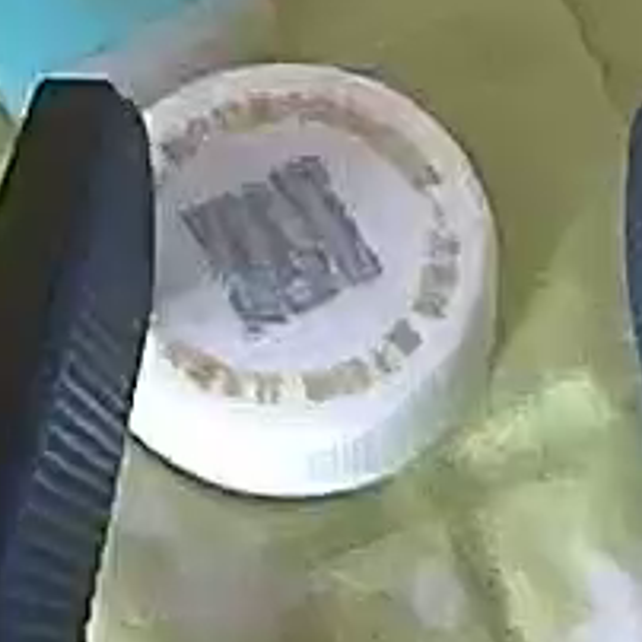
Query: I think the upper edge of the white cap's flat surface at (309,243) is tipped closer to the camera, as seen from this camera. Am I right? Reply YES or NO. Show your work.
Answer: Normal (right, down, forward): (0.10, -0.33, -0.94)
Result: NO
